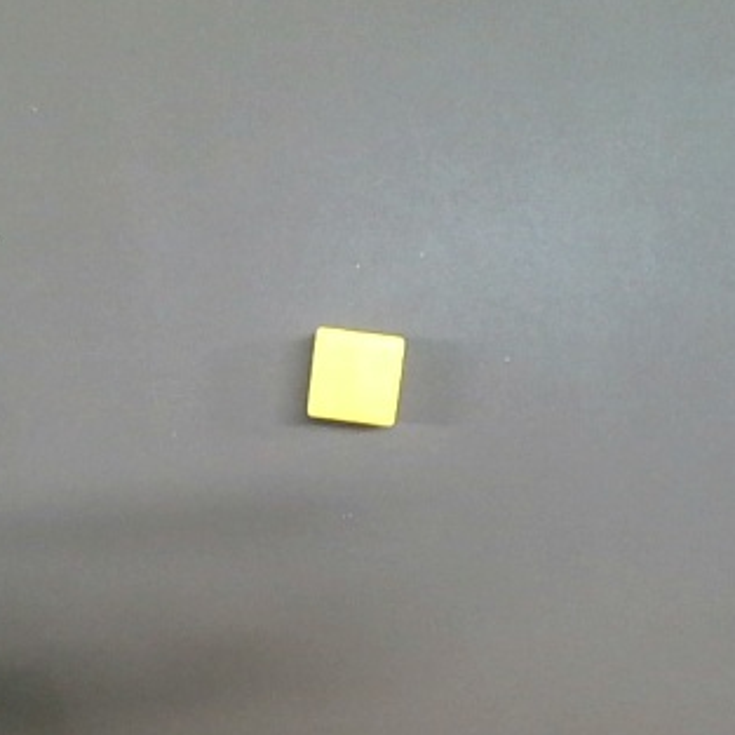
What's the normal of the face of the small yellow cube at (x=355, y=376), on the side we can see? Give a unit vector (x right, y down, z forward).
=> (0.09, 0.05, -0.99)
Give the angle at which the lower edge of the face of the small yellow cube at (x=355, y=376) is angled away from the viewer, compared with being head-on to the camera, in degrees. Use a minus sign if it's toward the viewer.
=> 3
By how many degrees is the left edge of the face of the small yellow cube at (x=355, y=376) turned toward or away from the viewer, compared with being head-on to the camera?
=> Toward the viewer by 5°.
